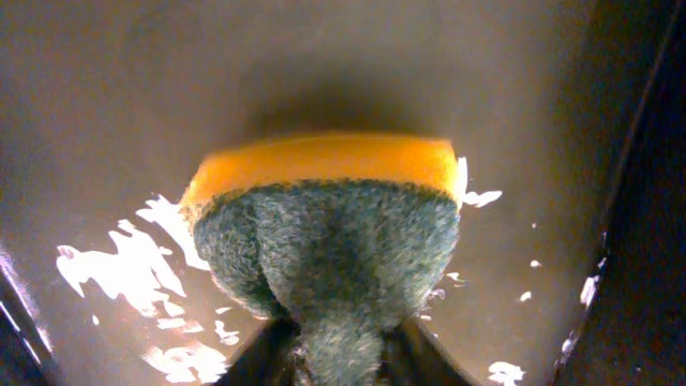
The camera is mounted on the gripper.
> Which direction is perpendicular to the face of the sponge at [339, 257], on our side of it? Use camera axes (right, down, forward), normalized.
x=-0.01, y=0.41, z=-0.91
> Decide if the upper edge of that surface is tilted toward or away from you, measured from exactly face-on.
toward me
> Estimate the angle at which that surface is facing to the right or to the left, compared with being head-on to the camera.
1 deg to the left
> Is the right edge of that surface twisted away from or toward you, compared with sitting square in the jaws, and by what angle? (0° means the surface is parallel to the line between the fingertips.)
0 deg
